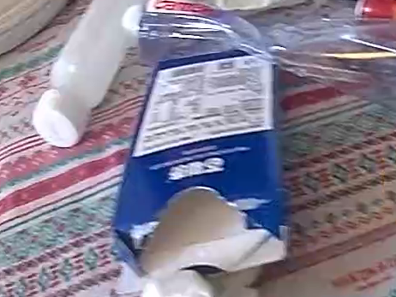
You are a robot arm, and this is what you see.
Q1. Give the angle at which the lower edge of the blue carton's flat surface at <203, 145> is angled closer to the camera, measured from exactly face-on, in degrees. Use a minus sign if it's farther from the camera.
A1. 56

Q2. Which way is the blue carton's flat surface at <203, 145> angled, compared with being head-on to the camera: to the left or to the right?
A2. Left.

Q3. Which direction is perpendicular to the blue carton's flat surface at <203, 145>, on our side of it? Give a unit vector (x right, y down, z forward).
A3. x=-0.25, y=-0.80, z=-0.54

